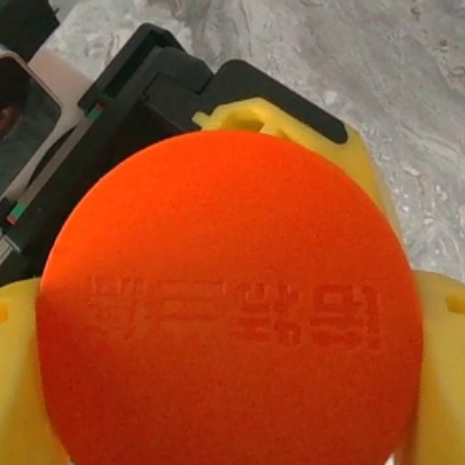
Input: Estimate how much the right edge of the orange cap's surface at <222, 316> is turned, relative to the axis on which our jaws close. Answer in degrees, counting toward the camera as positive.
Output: 2
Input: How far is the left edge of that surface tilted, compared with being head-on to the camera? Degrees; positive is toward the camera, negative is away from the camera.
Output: -2
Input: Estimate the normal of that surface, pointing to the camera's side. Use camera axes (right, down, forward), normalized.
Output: [-0.02, -0.11, -0.99]
